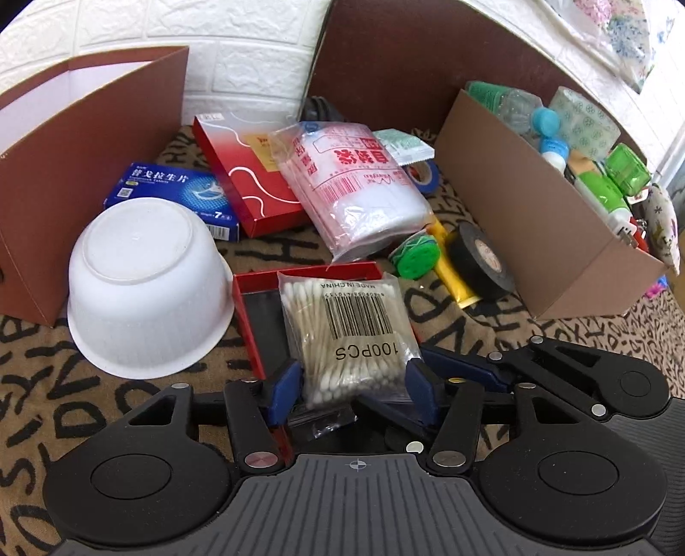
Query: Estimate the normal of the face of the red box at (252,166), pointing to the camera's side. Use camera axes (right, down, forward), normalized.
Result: x=0.41, y=-0.54, z=-0.74
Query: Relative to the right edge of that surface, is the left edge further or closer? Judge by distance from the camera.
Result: Closer.
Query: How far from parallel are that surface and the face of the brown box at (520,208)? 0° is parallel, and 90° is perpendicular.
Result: 81 degrees.
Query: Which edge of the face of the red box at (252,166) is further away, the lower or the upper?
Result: The upper edge.
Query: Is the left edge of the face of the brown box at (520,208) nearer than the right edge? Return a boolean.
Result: False
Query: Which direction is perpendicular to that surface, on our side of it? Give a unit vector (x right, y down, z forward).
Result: x=-0.95, y=-0.02, z=-0.31
